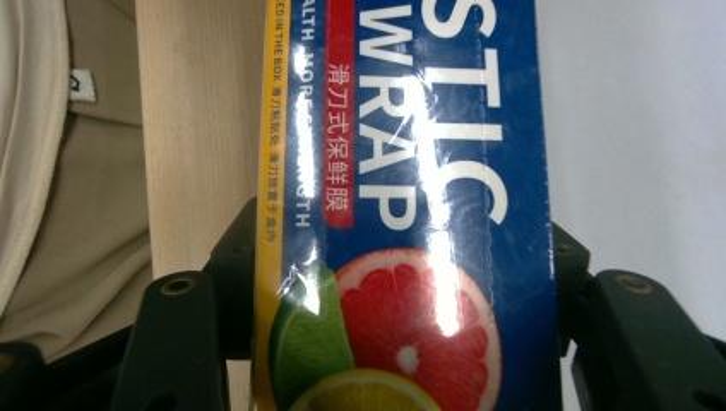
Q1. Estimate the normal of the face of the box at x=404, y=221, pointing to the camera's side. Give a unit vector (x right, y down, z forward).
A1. [0.02, -0.15, -0.99]

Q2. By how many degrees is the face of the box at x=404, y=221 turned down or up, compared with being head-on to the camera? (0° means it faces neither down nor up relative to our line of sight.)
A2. Up by 6 degrees

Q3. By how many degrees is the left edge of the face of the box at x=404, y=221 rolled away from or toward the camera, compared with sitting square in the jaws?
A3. Toward the camera by 1 degree

